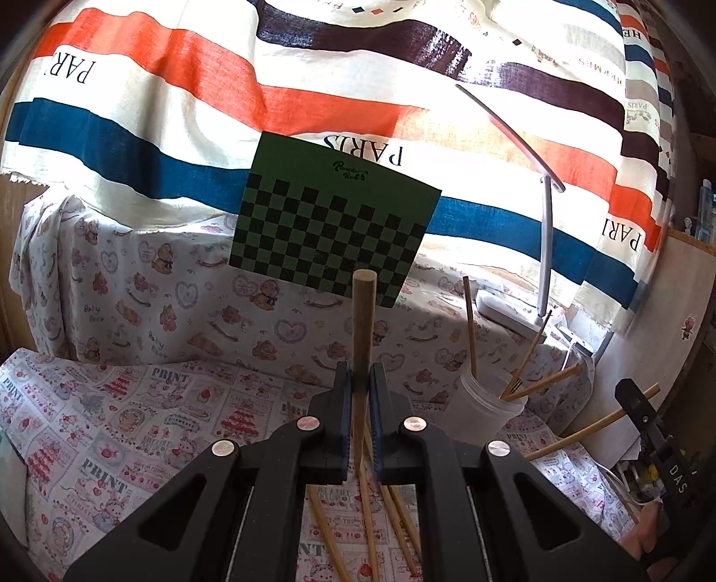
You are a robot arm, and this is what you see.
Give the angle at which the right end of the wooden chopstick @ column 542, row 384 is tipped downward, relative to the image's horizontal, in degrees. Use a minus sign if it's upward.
-24

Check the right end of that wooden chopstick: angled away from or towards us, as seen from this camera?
towards

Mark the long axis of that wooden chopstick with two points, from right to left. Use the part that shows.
column 581, row 365 and column 502, row 400

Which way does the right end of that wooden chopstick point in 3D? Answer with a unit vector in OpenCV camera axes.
[0.13, -0.53, -0.84]

